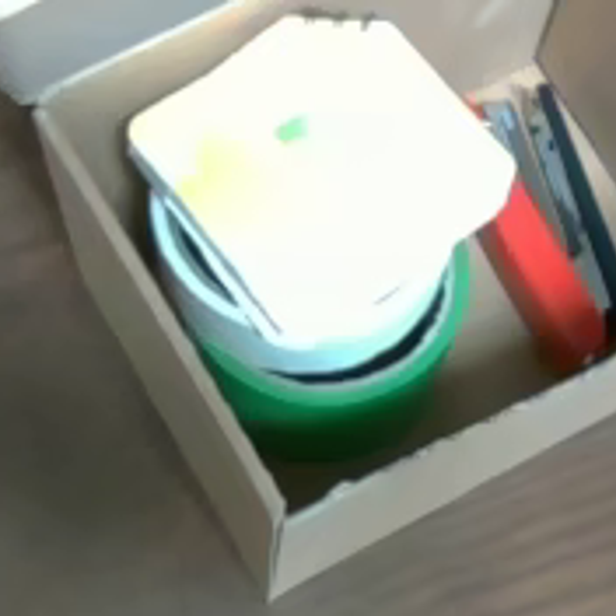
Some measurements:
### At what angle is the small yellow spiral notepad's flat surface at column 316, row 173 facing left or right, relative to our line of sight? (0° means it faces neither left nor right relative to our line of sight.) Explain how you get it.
Normal (right, down, forward): [-0.02, -0.50, -0.87]
Result: 1 degree left

